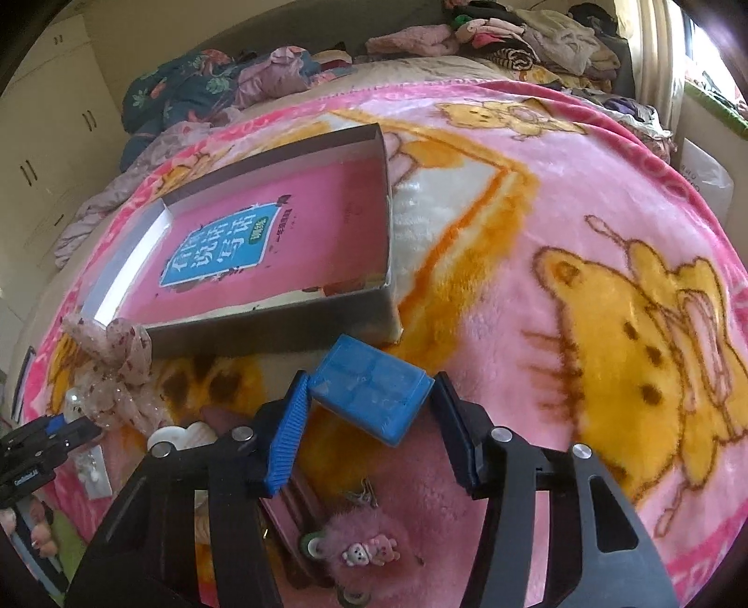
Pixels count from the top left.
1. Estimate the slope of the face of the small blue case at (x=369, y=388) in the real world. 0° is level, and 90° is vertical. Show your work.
Normal (right, down, forward): [-0.17, -0.60, -0.78]
Up: [-0.18, -0.60, -0.78]
Result: 1 deg
